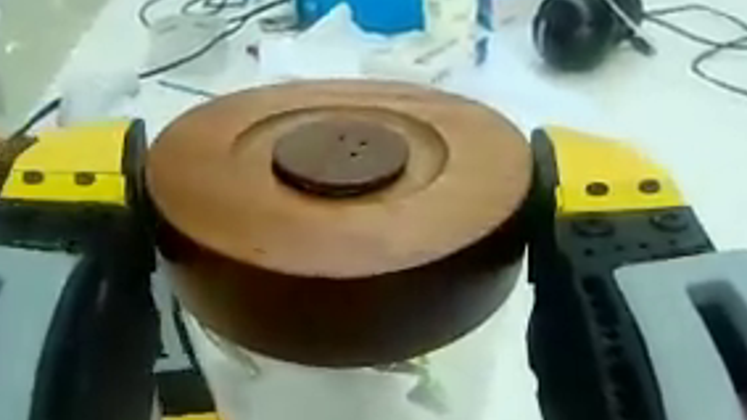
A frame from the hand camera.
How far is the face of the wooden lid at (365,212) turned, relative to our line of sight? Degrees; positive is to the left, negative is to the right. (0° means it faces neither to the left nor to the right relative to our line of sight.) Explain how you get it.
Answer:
Normal (right, down, forward): x=0.00, y=-0.73, z=-0.69
Result: 1
